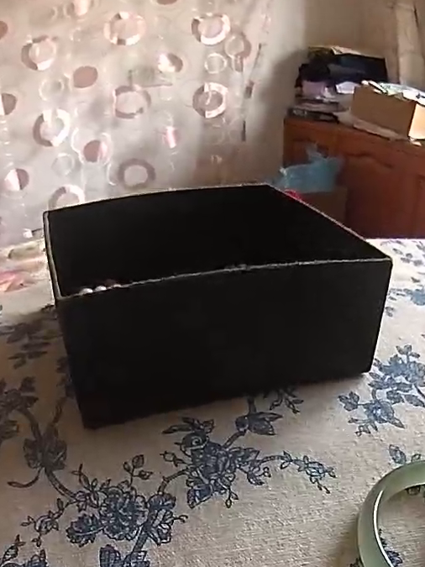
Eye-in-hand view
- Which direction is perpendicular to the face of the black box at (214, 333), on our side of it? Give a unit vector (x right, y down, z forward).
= (0.31, 0.40, -0.86)
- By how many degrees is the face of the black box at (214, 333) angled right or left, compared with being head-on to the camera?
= Right by 21°
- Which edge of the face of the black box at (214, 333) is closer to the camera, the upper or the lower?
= The upper edge
